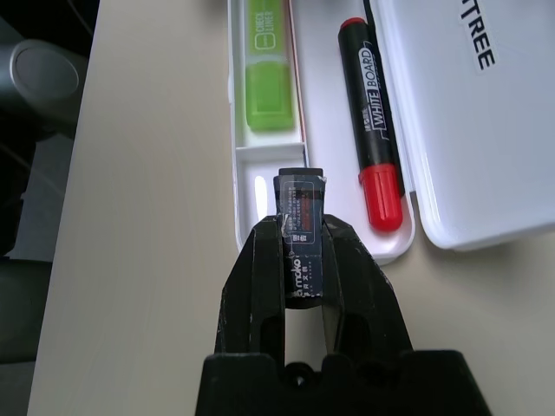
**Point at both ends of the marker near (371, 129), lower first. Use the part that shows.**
(389, 232) and (351, 18)

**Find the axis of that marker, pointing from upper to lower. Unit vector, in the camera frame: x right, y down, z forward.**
[0.09, 0.96, -0.25]

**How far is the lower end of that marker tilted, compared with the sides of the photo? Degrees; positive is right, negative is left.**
10

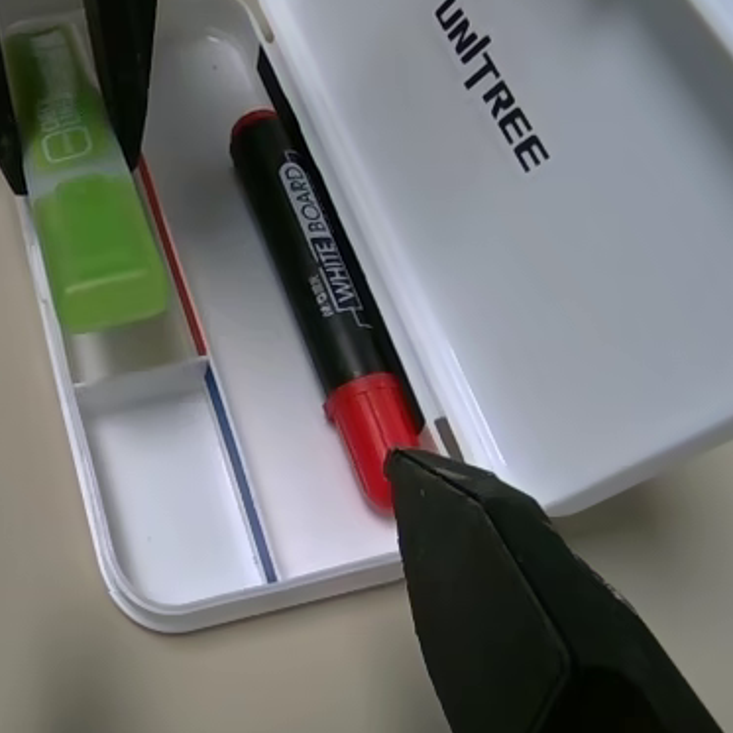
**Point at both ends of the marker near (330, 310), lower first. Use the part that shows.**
(406, 505) and (251, 112)

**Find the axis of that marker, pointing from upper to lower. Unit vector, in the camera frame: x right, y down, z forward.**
[0.34, 0.87, -0.36]

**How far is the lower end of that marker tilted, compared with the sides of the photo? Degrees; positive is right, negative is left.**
21

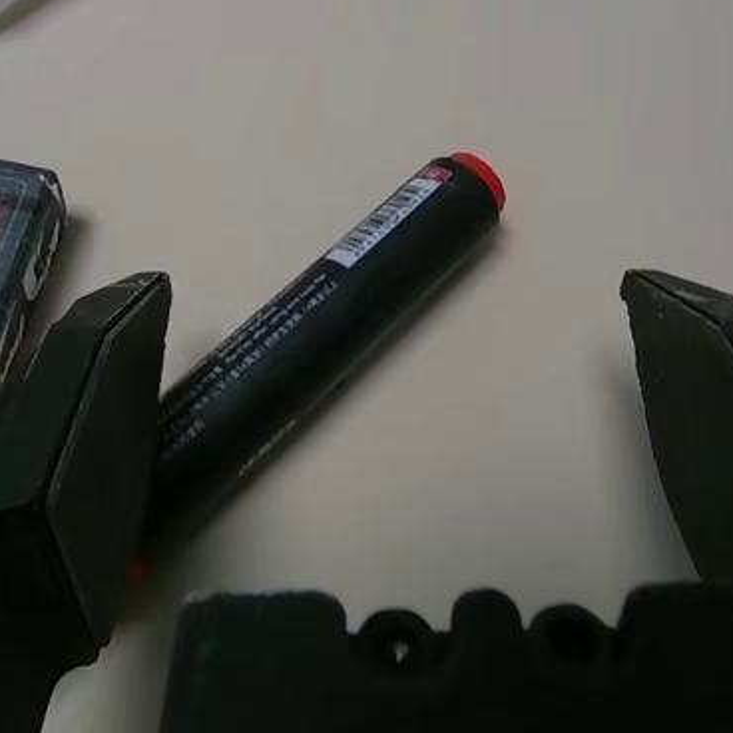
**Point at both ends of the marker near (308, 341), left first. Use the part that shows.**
(118, 529) and (487, 164)

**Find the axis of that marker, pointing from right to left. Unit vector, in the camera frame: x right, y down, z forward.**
[-0.66, 0.69, -0.29]

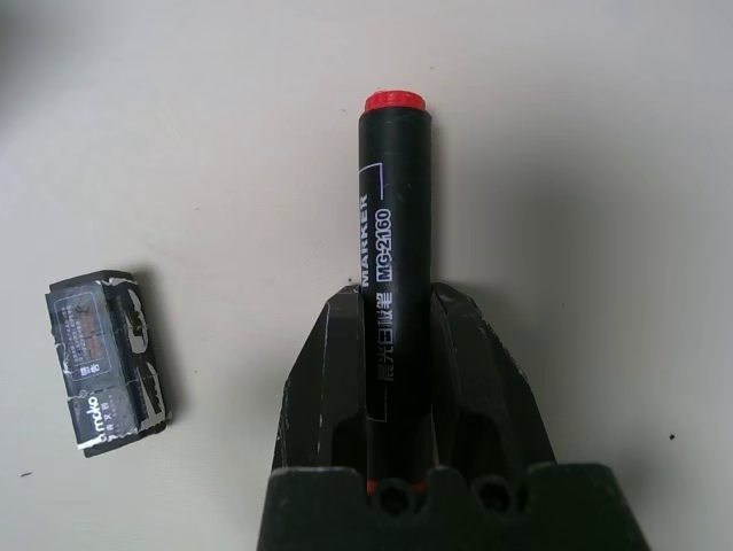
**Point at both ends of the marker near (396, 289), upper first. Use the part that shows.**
(392, 90) and (400, 492)

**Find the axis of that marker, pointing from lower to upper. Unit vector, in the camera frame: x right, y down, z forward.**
[-0.02, -1.00, -0.01]

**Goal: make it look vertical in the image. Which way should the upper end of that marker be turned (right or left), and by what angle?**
Turn it 1° right.

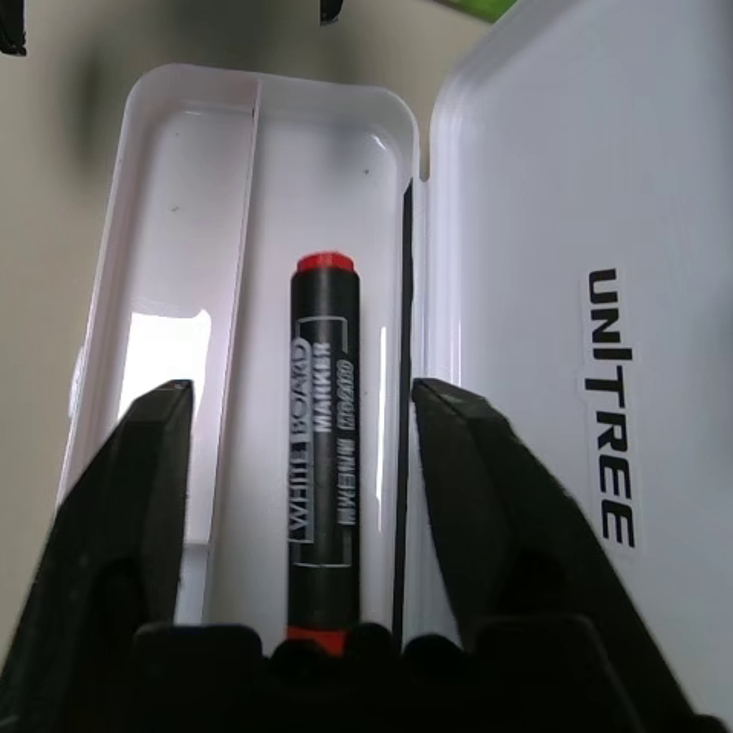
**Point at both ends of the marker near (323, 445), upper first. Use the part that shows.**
(324, 253) and (322, 653)

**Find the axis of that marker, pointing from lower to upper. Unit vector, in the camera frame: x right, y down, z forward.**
[-0.01, -0.97, 0.24]

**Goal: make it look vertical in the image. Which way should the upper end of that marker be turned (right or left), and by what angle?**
0°.

